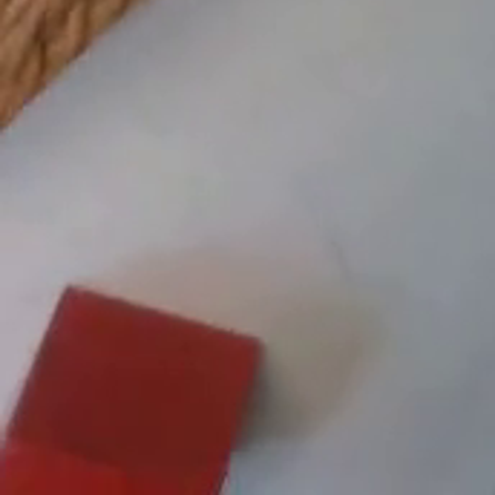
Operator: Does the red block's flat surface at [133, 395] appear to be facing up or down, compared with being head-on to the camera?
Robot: up
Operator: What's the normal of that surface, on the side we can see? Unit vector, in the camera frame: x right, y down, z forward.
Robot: [0.31, -0.66, -0.68]
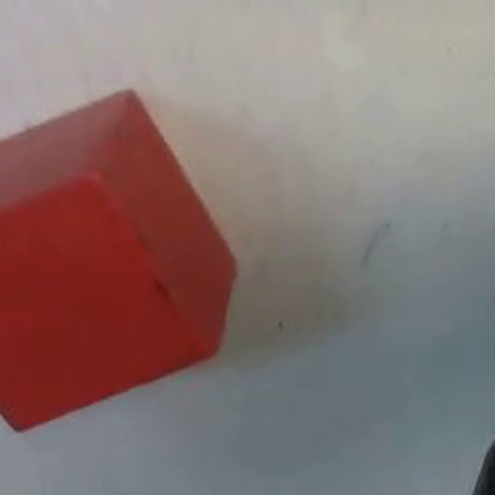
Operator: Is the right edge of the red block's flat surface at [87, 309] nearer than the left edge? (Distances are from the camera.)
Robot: yes
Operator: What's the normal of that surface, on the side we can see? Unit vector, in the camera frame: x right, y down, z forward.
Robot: [-0.08, 0.44, -0.89]
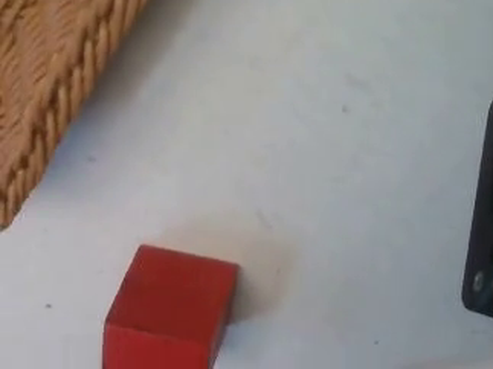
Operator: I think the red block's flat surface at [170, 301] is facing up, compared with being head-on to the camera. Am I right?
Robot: yes
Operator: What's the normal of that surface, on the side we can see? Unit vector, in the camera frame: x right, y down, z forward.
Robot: [0.12, -0.69, -0.72]
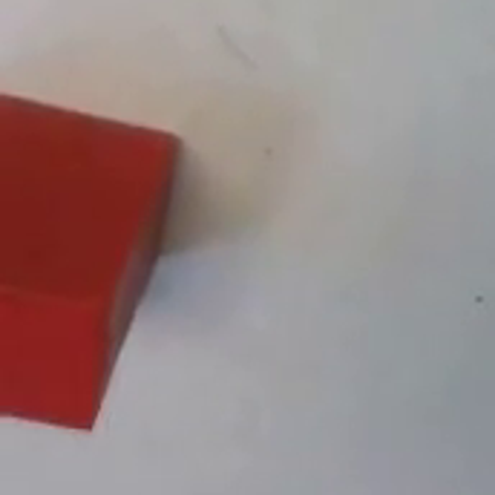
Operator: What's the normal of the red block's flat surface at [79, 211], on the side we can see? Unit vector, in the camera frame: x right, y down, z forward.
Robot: [0.12, -0.57, -0.81]
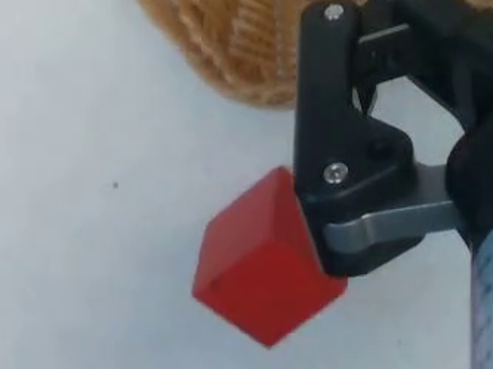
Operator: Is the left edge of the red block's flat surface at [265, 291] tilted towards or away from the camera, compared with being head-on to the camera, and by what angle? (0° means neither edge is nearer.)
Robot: 5° away
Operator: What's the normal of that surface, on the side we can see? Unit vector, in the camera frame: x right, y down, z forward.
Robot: [-0.08, 0.61, -0.79]
